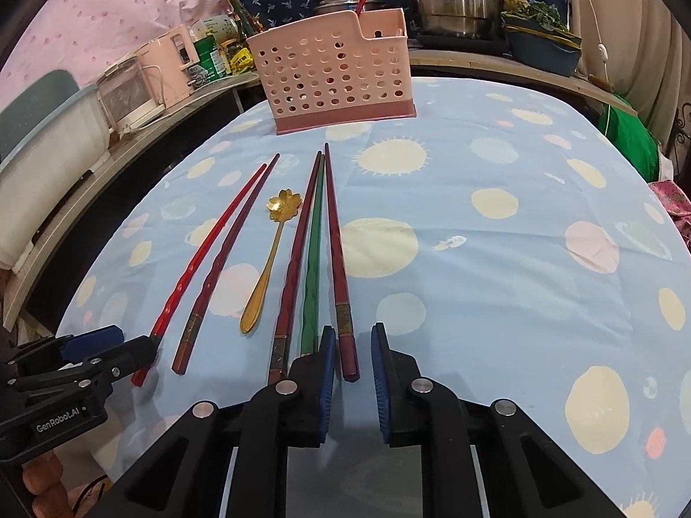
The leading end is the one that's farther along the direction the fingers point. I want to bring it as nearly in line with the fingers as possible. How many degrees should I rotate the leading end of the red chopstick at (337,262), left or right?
Turn it 8° right
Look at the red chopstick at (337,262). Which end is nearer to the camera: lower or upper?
Lower
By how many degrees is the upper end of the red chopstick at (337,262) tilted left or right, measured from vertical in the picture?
6° left
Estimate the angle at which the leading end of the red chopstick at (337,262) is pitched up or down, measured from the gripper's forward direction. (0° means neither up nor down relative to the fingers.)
35° up
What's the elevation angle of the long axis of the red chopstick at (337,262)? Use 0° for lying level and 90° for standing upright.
0°
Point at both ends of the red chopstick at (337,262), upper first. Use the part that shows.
(326,143) and (351,381)
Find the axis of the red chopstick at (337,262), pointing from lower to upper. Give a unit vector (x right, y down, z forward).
[-0.10, -0.74, 0.67]
